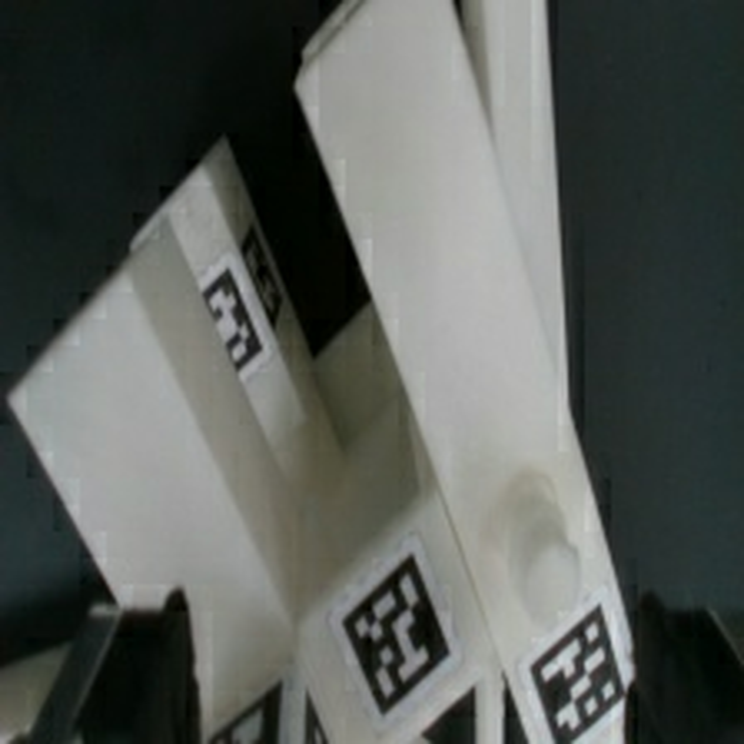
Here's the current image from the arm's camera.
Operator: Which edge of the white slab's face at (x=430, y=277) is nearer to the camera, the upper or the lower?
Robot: the upper edge
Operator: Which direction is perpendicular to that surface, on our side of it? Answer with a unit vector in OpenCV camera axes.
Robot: x=0.06, y=0.33, z=-0.94
